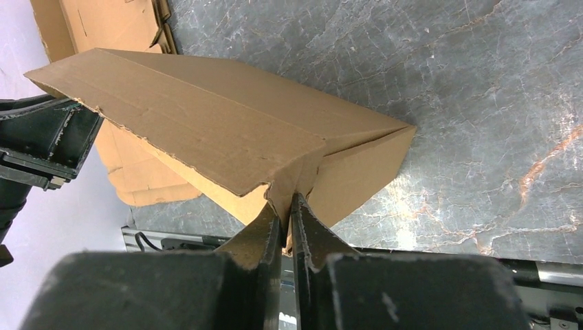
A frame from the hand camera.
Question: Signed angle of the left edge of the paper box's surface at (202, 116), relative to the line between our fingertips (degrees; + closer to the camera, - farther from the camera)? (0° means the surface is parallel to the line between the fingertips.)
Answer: -4

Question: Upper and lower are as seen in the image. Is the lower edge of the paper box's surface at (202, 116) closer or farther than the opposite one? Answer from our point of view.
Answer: closer

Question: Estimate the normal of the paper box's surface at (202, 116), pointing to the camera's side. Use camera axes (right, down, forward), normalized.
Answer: x=-0.07, y=-0.77, z=-0.63

